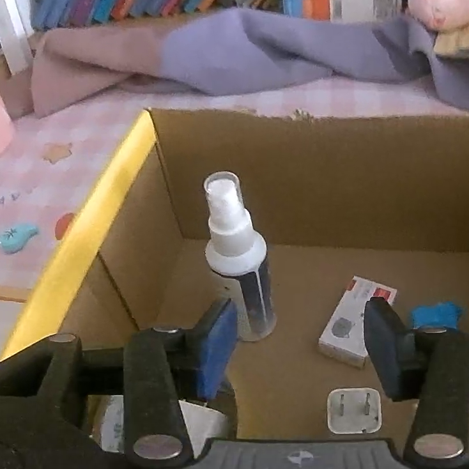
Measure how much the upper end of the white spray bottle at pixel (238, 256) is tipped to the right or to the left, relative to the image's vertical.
to the left by 15°
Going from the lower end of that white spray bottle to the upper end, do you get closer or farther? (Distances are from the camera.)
closer
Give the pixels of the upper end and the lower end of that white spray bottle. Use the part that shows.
(218, 172) and (261, 339)
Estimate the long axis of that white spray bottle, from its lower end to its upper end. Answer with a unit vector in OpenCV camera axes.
[-0.19, -0.78, -0.60]
